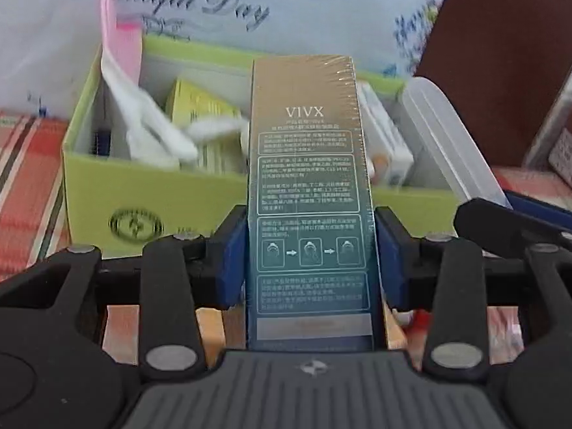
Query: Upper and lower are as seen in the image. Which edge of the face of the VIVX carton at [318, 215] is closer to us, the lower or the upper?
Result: Lower.
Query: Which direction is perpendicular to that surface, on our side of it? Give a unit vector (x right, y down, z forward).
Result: x=-0.10, y=-0.48, z=-0.87
